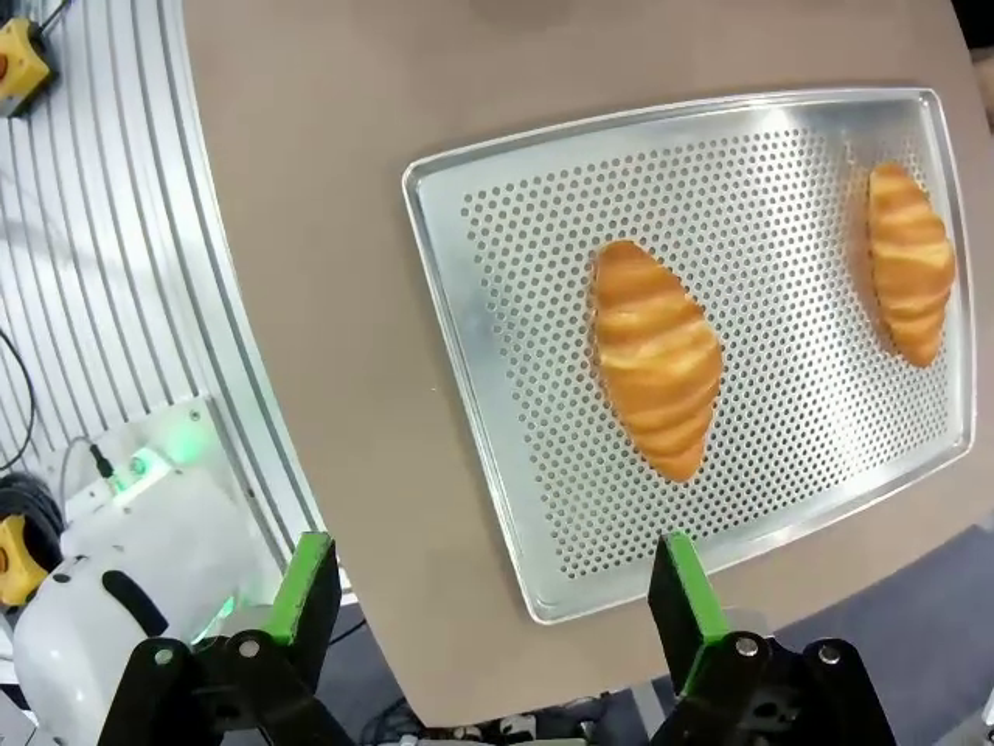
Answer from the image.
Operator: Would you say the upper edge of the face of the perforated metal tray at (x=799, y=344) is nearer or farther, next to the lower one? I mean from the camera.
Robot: nearer
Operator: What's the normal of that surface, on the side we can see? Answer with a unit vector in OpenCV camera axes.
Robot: (0.06, 0.21, -0.98)
